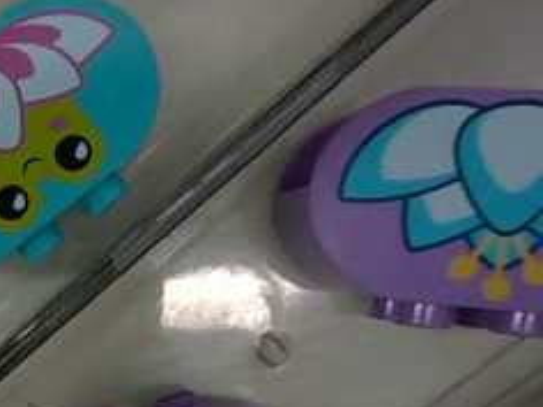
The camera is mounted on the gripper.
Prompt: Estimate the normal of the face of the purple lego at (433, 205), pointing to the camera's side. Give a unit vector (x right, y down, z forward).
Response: (0.17, -0.04, -0.99)

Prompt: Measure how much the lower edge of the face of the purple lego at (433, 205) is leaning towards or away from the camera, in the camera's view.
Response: 2° towards

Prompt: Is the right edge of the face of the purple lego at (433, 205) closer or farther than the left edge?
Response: farther

